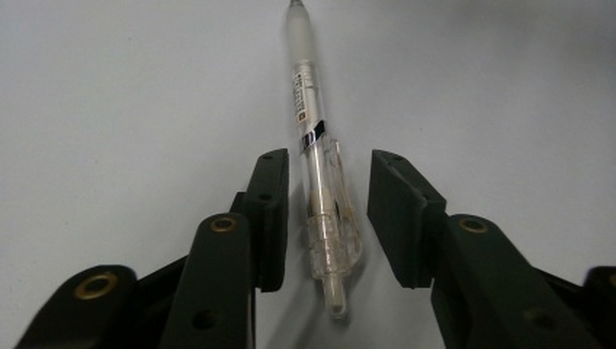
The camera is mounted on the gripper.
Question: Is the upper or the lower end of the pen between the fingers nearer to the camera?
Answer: Lower

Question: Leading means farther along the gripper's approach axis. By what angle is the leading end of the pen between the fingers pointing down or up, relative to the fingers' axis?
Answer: 47° up

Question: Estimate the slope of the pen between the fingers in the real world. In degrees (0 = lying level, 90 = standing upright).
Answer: 4°

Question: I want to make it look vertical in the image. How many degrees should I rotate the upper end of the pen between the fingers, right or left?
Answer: Turn it 10° right

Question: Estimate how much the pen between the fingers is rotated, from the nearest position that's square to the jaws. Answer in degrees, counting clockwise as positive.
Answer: -10

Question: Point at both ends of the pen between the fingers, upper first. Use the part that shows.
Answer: <292, 0> and <346, 316>

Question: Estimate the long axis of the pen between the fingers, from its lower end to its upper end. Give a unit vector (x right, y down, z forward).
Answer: (-0.13, -0.90, 0.42)

